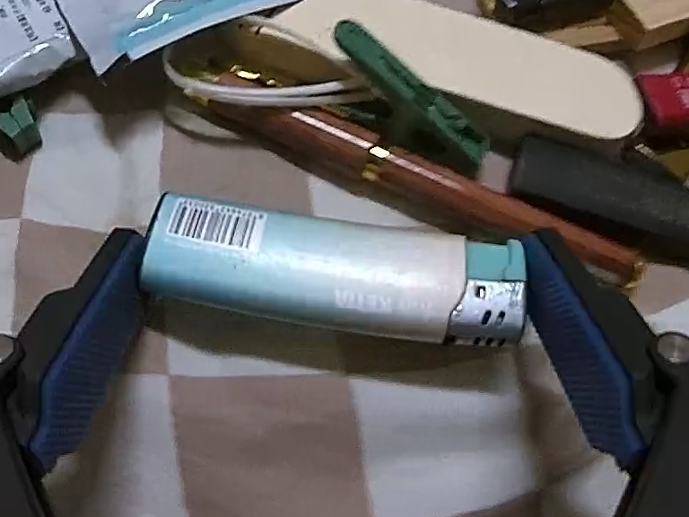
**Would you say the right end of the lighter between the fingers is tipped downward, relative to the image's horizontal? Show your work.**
Ends: right x=529, y=305; left x=146, y=235
Result: Yes

